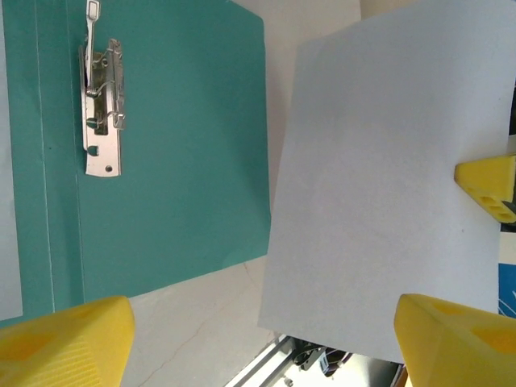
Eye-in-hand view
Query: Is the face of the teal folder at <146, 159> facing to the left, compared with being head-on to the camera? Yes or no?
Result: no
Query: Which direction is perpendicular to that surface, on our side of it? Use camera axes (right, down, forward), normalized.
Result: [0.75, -0.01, -0.66]
